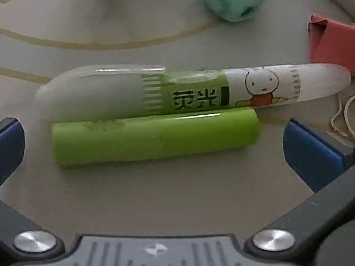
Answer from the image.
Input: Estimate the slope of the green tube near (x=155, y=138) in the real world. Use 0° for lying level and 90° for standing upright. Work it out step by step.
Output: Ends: left (x=52, y=147); right (x=258, y=124)
Axis, right to left (right, down, forward): (-0.97, 0.11, -0.23)
Up: (0.15, -0.42, -0.90)
Result: 1 deg
